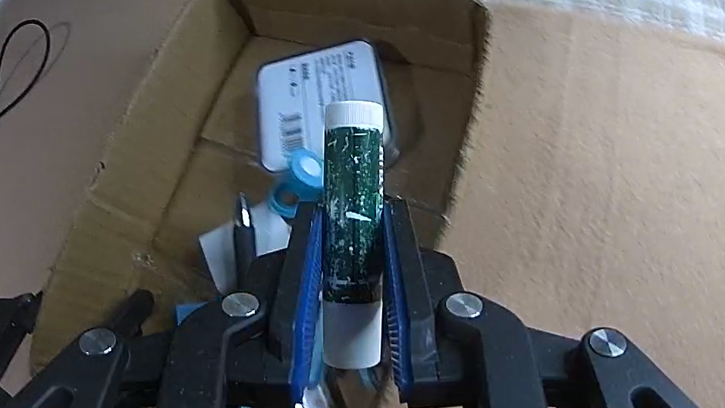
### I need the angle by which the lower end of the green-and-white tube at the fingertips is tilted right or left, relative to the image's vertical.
1° left

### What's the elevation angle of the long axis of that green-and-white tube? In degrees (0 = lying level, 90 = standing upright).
17°

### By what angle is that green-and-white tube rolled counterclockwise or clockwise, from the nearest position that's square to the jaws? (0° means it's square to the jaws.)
1° clockwise

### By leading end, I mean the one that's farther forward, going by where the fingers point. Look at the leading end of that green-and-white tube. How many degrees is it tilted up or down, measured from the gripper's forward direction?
64° up

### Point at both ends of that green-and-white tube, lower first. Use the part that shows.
<351, 369> and <354, 101>

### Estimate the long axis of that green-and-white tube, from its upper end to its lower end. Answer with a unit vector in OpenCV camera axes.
x=-0.01, y=1.00, z=0.03

